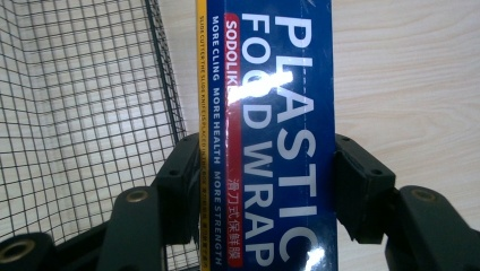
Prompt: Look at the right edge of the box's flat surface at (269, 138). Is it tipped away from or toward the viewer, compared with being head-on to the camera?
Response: away

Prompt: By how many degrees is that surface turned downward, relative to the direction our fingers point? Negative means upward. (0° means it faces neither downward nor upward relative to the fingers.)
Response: -21

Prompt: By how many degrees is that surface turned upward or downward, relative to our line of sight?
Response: up by 3°

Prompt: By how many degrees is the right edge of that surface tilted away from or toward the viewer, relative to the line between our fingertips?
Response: away by 9°

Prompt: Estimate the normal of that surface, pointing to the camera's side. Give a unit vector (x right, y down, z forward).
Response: x=0.16, y=-0.06, z=-0.99

